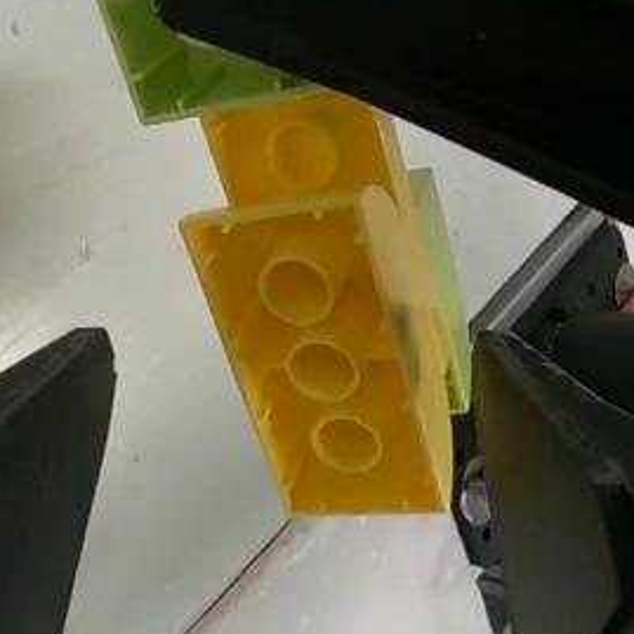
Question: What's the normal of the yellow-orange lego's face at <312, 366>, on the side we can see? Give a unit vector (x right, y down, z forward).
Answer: (-0.24, 0.50, -0.83)

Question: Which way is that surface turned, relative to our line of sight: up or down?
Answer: Down.

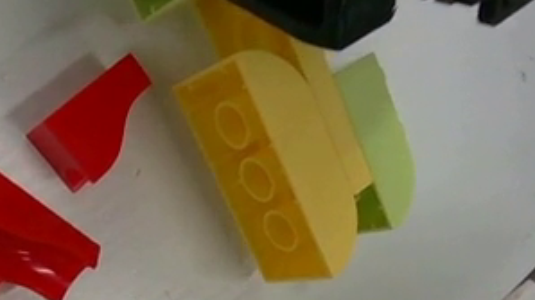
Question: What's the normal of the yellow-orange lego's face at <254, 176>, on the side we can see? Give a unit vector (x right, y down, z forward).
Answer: (-0.65, 0.36, -0.67)

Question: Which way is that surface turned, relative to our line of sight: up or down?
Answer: Down.

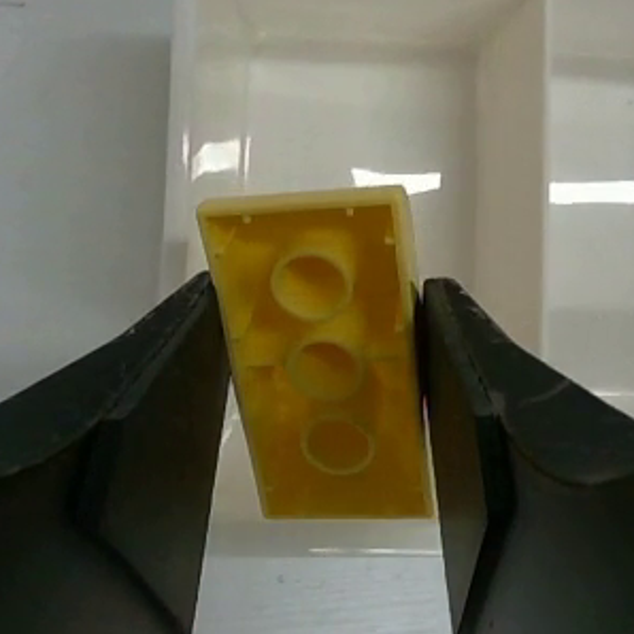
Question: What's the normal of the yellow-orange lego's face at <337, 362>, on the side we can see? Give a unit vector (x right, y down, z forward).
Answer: (-0.13, 0.43, -0.89)

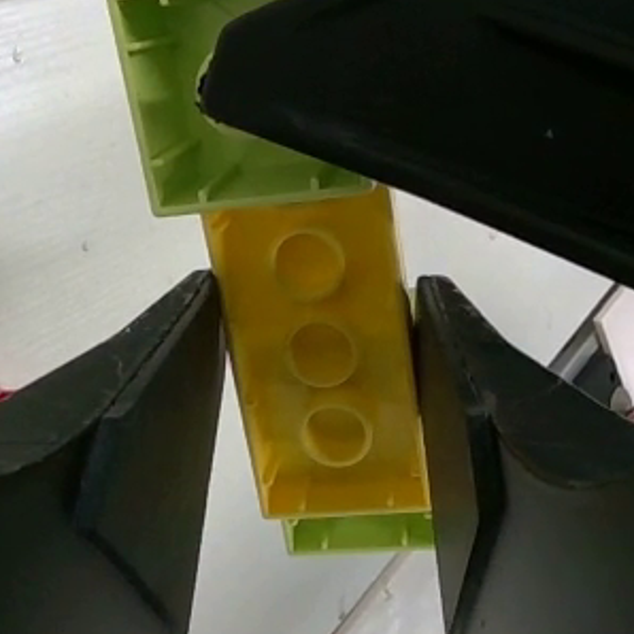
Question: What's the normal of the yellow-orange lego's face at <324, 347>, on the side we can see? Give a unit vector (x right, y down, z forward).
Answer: (-0.15, 0.32, -0.94)

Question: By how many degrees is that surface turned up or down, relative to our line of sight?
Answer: Down by 21°.

